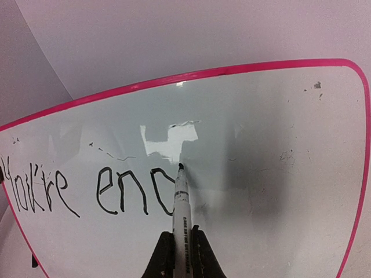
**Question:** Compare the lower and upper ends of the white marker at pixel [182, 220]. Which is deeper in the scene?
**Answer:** Upper.

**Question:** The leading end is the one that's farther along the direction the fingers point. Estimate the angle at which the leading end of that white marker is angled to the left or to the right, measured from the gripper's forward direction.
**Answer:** 0°.

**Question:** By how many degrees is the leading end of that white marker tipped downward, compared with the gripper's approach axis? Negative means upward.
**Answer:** 4

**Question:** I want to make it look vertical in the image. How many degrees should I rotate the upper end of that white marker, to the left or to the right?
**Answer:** 0°.

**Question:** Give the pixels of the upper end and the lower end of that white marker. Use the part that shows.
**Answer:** [181, 163] and [182, 277]

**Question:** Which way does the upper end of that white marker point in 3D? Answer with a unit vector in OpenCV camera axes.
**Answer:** x=-0.02, y=-0.38, z=0.93

